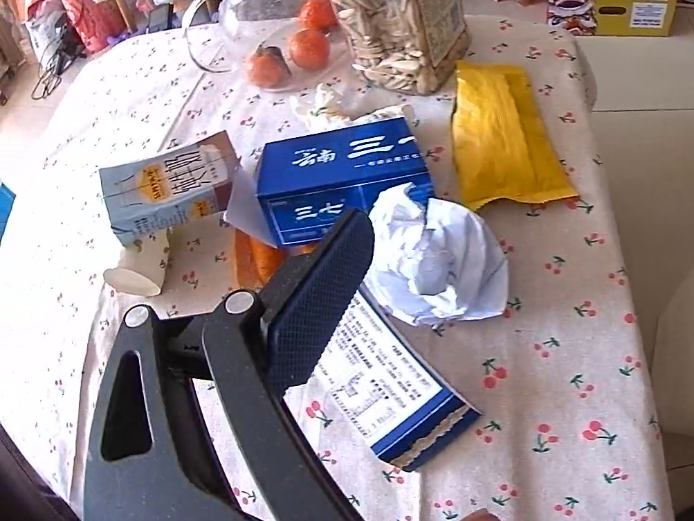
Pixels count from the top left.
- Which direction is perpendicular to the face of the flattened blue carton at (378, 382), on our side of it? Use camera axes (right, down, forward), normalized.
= x=-0.40, y=-0.39, z=-0.83
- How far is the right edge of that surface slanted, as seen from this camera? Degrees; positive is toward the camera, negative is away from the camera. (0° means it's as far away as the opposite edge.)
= 22
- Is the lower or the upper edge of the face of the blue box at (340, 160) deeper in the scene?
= the upper edge
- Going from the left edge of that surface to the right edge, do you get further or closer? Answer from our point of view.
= closer
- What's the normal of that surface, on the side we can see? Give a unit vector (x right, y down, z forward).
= x=-0.23, y=-0.59, z=-0.78
